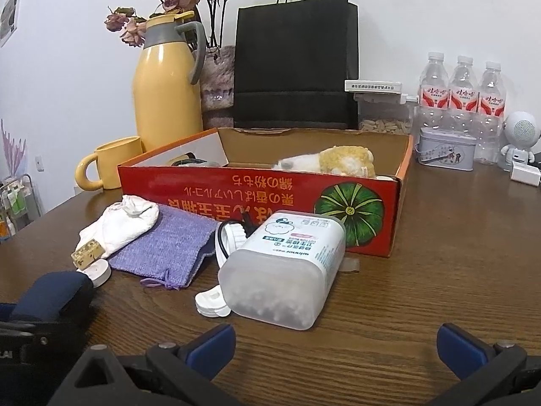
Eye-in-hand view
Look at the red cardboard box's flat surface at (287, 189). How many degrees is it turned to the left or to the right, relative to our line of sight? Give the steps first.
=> Normal (right, down, forward): [-0.42, 0.39, -0.82]
Result: left by 24°
